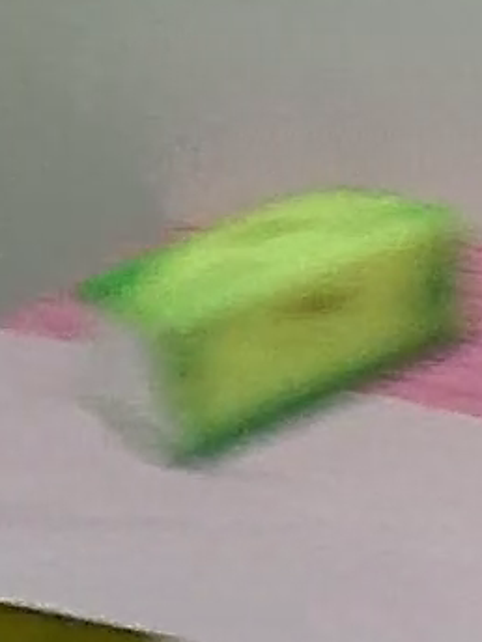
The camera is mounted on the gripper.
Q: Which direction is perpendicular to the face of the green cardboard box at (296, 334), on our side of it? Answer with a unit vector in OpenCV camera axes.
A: (0.43, 0.22, -0.87)
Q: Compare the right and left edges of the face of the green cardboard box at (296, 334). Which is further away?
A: The right edge.
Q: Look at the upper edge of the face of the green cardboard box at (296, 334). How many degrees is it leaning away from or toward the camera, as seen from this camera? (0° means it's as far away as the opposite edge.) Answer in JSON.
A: {"direction": "toward", "degrees": 16}
